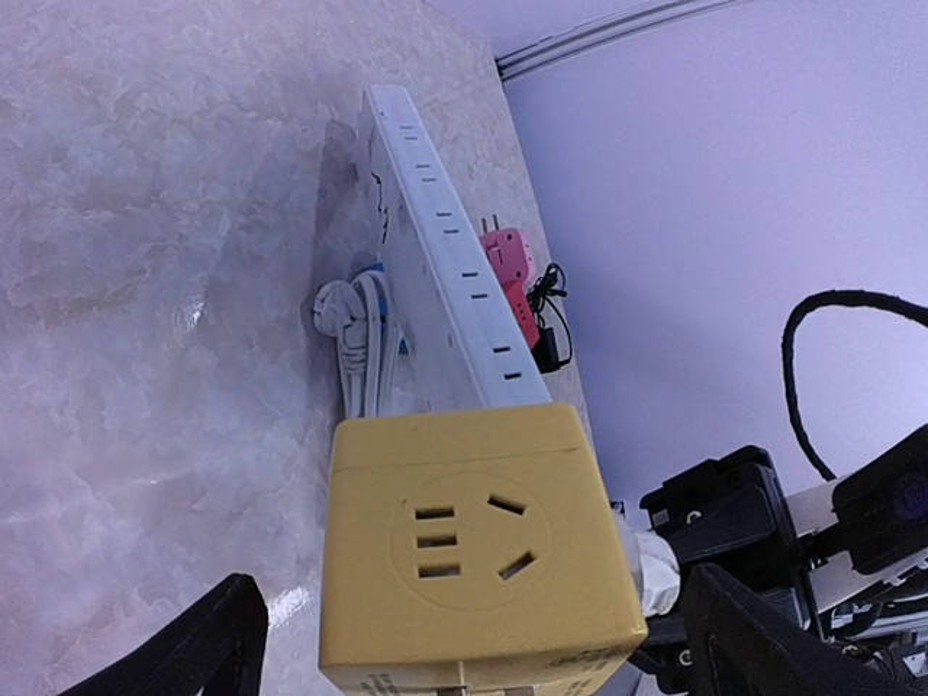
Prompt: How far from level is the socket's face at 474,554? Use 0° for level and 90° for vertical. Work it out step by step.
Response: Normal (right, down, forward): (0.03, -0.75, -0.66)
Up: (0.84, -0.16, -0.52)
Result: 60°

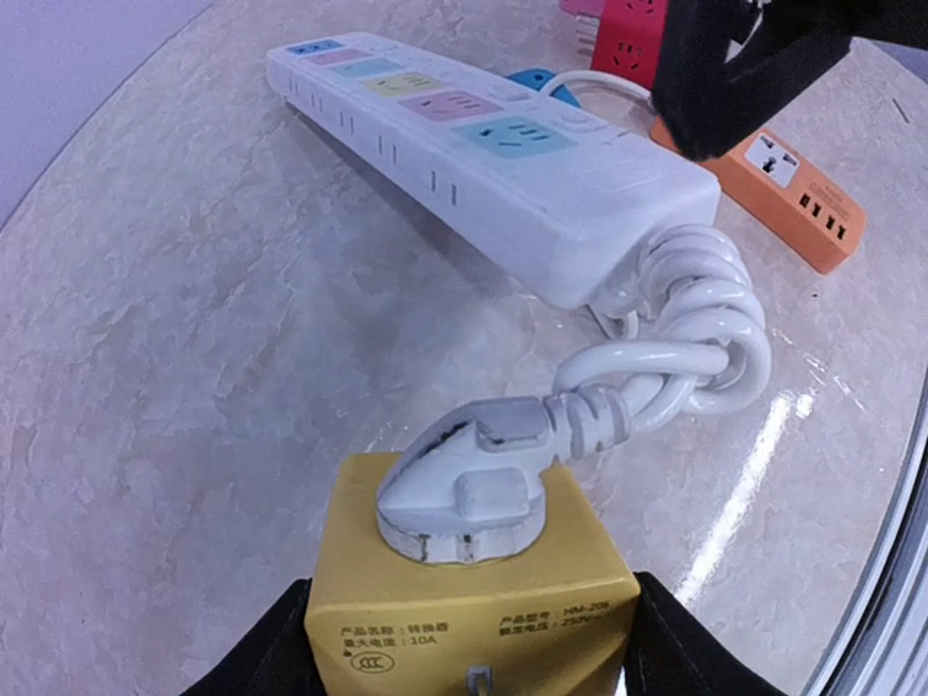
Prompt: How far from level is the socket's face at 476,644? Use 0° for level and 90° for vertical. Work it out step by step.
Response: Normal (right, down, forward): (0.10, 0.23, -0.97)
Up: (-0.03, -0.30, -0.95)
Result: 31°

